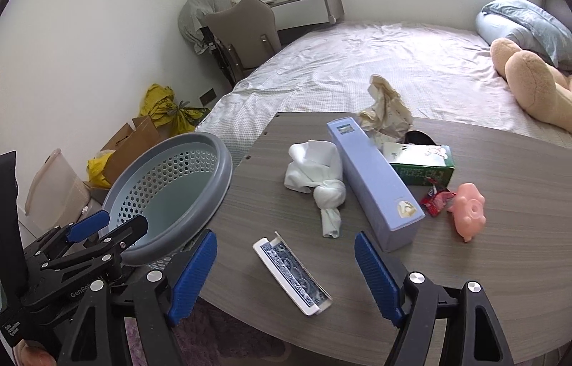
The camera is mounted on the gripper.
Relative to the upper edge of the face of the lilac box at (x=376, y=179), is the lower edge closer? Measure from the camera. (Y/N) Y
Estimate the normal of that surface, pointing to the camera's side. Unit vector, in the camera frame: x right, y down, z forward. [-0.26, -0.65, -0.71]
